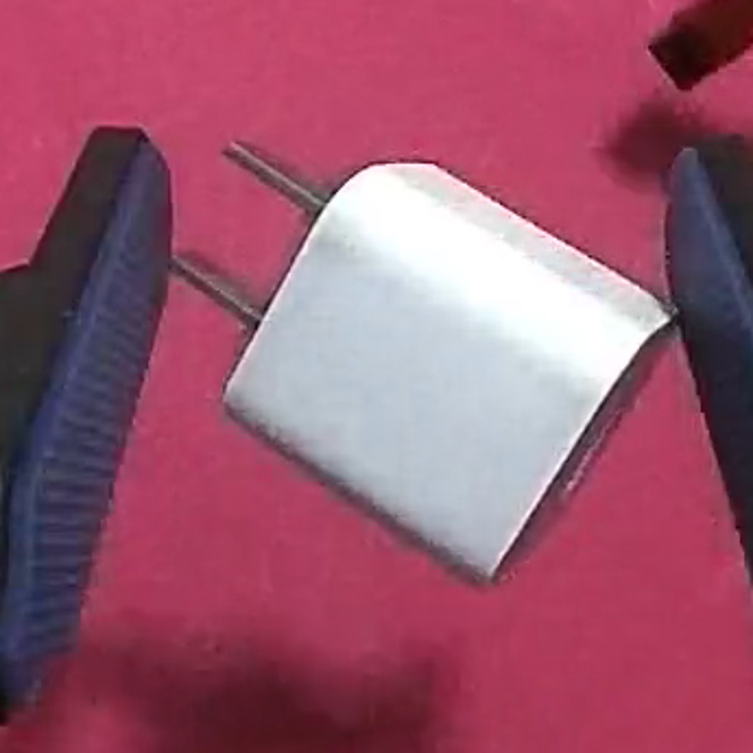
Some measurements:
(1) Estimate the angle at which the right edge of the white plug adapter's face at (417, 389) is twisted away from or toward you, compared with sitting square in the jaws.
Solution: 20 degrees toward
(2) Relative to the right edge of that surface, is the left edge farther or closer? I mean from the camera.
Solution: Farther
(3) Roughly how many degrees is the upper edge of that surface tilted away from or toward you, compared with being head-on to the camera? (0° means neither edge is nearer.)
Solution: 10 degrees toward
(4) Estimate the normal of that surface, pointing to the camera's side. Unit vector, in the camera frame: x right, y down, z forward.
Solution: (-0.35, 0.16, -0.92)
